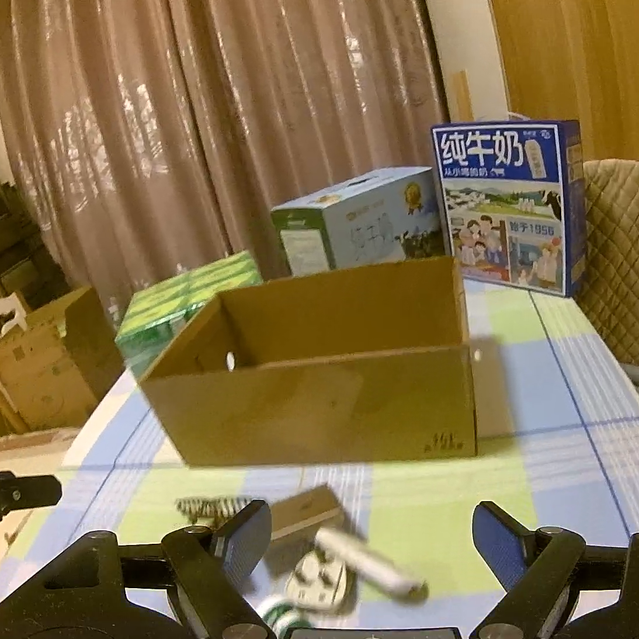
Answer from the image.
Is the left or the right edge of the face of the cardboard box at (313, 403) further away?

the left edge

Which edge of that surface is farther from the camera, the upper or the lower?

the lower edge

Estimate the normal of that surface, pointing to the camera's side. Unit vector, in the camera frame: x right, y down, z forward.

(-0.21, 0.50, -0.84)

